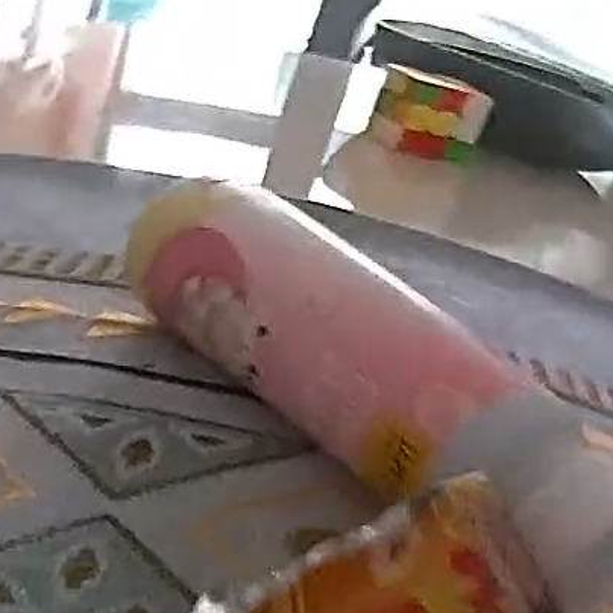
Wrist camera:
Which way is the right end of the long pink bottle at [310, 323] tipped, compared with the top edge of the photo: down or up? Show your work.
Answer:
Ends: right [467, 451]; left [147, 205]
Result: Down.
